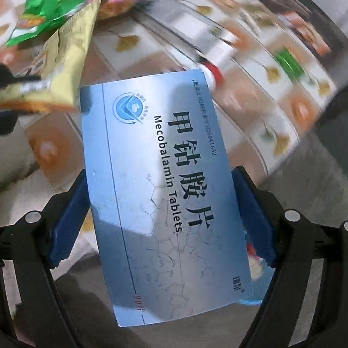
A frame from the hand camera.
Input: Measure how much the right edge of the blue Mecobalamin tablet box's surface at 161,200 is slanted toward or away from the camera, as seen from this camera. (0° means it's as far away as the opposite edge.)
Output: 1 degree away from the camera
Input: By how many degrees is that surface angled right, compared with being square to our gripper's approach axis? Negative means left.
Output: 1
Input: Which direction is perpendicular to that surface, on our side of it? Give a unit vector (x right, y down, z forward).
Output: [0.08, -0.04, -1.00]
